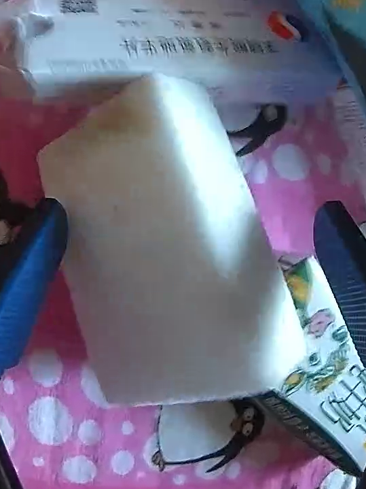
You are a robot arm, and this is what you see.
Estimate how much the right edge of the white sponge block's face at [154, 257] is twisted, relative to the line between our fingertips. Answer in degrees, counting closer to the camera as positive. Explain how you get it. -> Normal (right, down, forward): [-0.40, 0.10, -0.91]
Line between the fingertips: [1.00, 0.00, 0.00]
Result: 23
